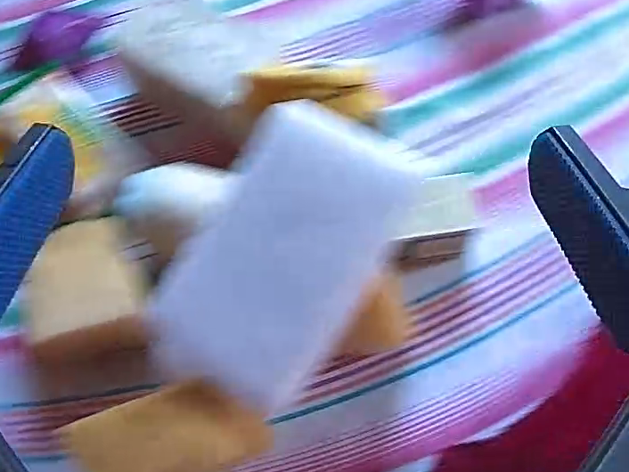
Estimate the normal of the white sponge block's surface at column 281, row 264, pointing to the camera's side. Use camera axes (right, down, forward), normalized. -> (-0.34, -0.14, -0.93)
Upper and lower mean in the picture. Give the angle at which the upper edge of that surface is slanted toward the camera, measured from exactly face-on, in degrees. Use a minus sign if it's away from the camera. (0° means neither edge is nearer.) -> -6
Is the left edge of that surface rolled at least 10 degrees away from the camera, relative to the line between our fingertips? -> yes
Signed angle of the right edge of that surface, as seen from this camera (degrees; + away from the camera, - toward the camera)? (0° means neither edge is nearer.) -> -23
